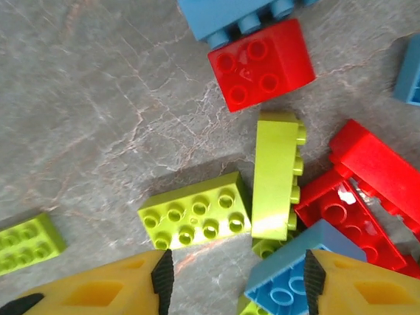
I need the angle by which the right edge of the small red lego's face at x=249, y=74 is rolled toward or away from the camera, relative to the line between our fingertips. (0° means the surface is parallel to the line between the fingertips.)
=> 2 degrees toward the camera
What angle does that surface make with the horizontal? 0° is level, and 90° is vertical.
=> 5 degrees
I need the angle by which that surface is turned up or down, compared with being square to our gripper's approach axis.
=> 7 degrees up
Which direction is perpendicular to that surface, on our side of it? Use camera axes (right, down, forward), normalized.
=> (-0.13, 0.33, -0.94)
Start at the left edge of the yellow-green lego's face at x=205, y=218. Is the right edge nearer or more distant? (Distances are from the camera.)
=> Nearer
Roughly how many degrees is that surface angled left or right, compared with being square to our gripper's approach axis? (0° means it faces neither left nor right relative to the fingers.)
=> 8 degrees left
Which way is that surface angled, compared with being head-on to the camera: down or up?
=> Down
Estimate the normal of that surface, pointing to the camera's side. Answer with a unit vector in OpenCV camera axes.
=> (-0.22, 0.28, -0.93)
